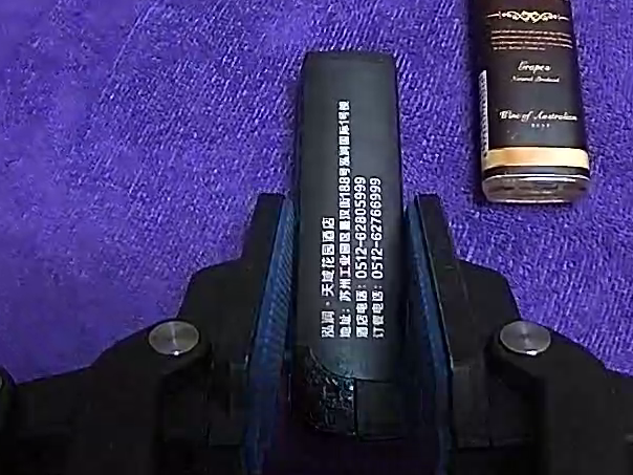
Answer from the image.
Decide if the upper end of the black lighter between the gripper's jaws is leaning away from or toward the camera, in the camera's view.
away from the camera
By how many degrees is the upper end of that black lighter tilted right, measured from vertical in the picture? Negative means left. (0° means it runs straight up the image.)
0
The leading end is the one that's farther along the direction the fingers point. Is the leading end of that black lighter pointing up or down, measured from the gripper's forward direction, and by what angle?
44° up
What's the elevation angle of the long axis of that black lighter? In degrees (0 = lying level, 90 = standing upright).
1°
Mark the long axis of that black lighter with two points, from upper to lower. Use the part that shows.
[348, 50] and [350, 438]
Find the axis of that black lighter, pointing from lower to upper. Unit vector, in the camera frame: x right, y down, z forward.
(0.01, -0.97, 0.26)
